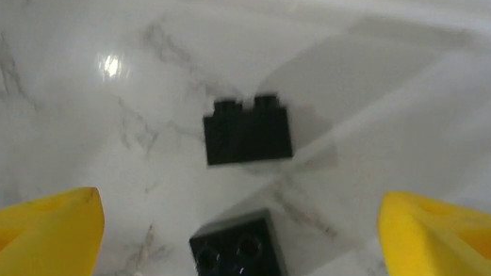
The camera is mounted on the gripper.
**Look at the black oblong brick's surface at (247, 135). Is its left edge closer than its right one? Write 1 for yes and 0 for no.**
0

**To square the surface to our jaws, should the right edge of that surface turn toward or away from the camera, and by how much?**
Turn it away from the camera by 9 degrees.

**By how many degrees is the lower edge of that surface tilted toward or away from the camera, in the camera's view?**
Away by 2 degrees.

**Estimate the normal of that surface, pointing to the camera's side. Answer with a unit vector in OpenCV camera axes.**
x=-0.15, y=0.04, z=-0.99

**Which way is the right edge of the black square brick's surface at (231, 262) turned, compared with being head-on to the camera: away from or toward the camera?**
Toward.

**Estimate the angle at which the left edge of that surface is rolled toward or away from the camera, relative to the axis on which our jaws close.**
Away by 7 degrees.

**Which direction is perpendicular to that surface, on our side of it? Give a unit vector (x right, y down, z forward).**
x=-0.11, y=-0.04, z=-0.99

